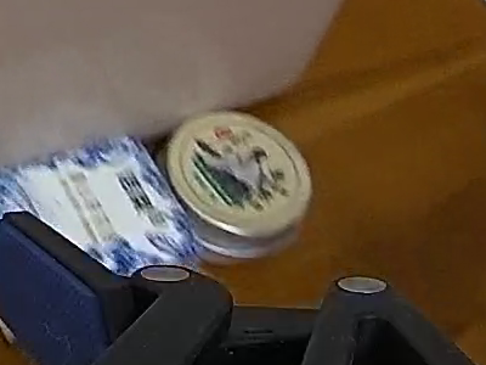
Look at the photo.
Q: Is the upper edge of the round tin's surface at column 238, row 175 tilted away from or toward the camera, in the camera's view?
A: Away.
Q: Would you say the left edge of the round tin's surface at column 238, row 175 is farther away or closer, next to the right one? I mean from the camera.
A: Closer.
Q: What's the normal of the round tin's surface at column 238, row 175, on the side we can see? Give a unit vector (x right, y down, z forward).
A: x=0.33, y=-0.63, z=-0.70
